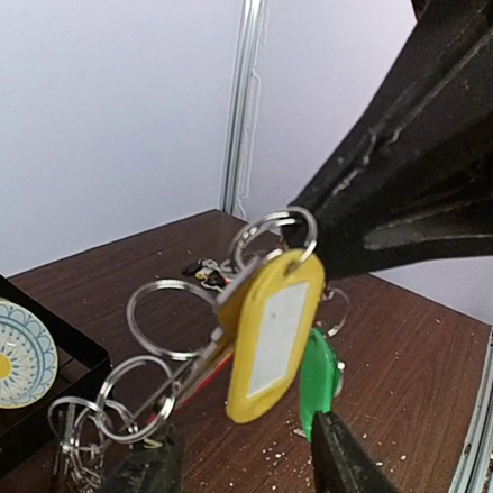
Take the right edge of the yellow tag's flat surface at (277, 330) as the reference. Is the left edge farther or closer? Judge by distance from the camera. Closer.
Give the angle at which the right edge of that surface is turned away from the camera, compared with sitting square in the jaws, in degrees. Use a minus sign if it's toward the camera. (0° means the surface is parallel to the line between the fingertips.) 39
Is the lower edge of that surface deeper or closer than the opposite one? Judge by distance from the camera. Deeper.
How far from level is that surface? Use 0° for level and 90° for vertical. 85 deg.
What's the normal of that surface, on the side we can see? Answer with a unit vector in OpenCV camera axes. (0.62, 0.34, -0.71)
